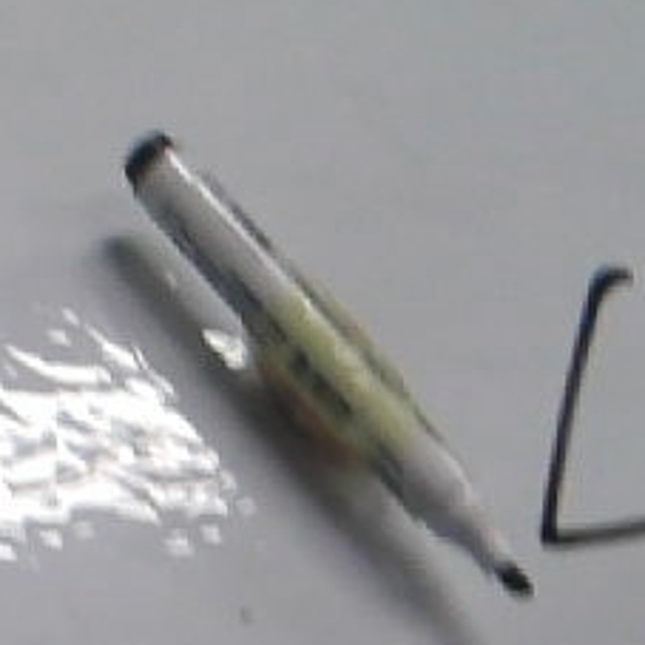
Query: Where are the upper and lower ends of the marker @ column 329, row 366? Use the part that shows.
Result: column 139, row 144 and column 527, row 594
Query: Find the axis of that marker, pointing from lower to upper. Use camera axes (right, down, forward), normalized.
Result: x=-0.64, y=-0.75, z=0.18
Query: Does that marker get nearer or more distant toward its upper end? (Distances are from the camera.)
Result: more distant
